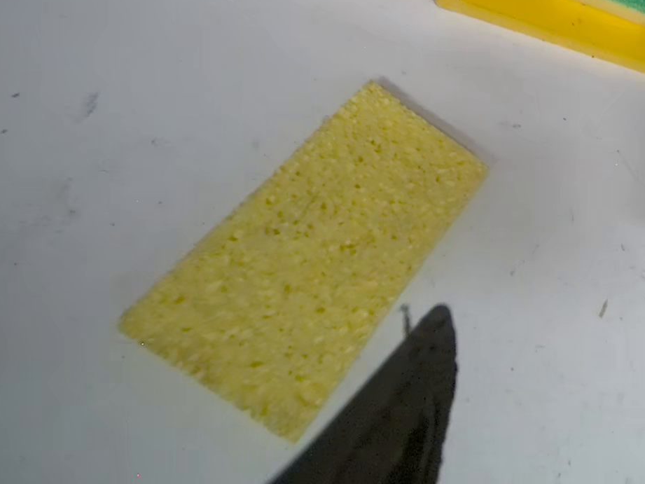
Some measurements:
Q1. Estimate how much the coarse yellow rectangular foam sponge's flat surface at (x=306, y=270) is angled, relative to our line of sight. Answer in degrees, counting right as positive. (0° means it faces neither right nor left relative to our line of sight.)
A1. -7

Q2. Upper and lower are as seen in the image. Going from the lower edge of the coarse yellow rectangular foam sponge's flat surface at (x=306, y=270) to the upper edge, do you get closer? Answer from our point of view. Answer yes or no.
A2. no

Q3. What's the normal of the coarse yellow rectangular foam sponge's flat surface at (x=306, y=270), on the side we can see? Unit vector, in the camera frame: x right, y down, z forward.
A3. [-0.10, -0.19, -0.98]

